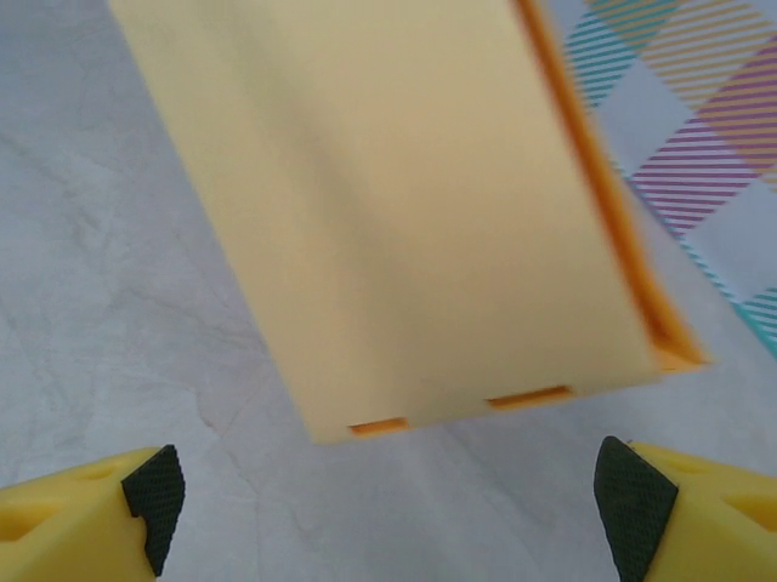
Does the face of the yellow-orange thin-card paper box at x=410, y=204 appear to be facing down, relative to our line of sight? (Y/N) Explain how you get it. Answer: Normal (right, down, forward): x=-0.45, y=0.28, z=-0.85
Result: Y
